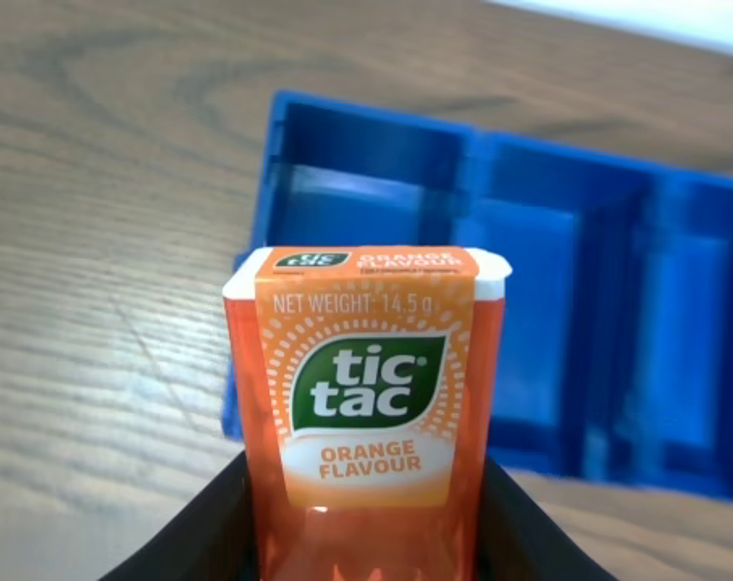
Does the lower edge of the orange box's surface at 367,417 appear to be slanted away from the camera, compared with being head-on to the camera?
yes

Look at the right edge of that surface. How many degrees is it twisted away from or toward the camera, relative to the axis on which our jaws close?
3 deg away from the camera

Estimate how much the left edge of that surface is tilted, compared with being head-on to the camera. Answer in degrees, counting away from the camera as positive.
0

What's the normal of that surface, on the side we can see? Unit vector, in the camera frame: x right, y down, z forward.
x=0.00, y=0.26, z=-0.97

